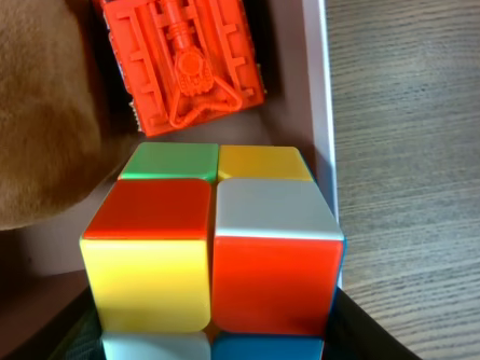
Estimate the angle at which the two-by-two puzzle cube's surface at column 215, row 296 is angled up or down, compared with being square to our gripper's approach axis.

1 degree up

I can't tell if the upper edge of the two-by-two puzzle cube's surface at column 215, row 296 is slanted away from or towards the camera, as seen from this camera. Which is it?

towards the camera

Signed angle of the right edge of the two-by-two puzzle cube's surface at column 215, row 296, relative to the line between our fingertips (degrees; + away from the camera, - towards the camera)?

-1

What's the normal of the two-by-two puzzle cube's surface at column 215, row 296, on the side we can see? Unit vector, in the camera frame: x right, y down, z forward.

x=0.05, y=0.45, z=-0.89

